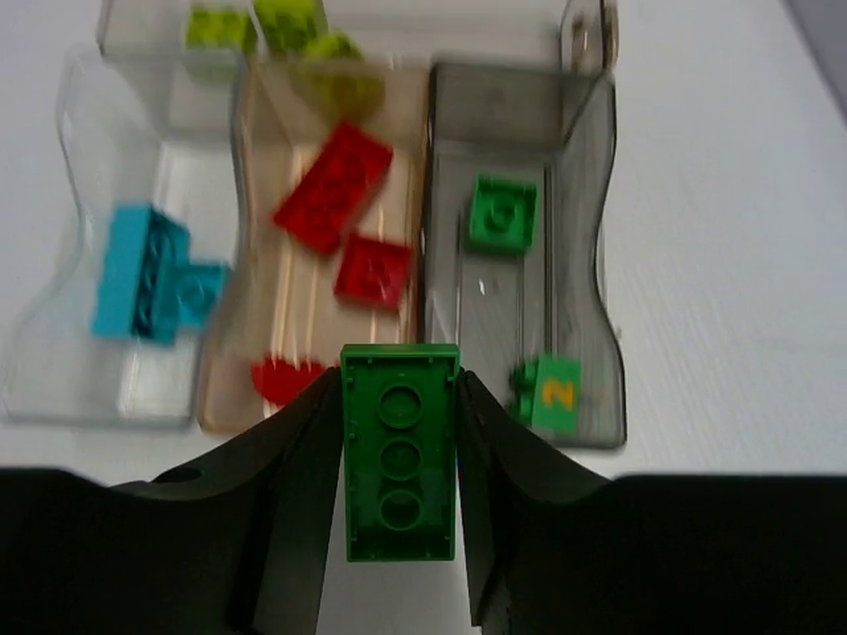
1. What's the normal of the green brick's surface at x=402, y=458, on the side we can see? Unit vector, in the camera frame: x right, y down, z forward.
[0.03, 0.10, -0.99]
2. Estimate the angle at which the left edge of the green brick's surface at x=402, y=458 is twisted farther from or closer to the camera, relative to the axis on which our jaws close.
2 degrees closer
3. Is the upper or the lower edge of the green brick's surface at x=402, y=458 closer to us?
Upper
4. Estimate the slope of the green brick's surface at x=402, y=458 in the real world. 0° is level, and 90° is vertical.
18 degrees
